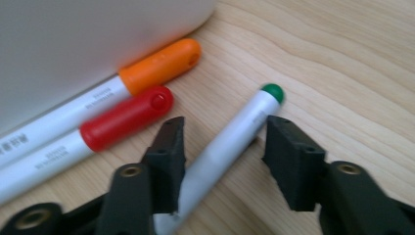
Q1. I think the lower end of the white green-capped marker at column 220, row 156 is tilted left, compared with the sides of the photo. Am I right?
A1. Yes

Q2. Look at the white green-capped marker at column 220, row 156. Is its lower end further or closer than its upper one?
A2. Closer

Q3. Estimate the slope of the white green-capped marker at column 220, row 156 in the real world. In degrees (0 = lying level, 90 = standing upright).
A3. 2°

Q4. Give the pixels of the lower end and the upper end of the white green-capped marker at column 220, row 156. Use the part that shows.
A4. column 157, row 234 and column 277, row 85

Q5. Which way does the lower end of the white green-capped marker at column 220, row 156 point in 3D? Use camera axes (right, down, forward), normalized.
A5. [-0.64, 0.74, -0.23]

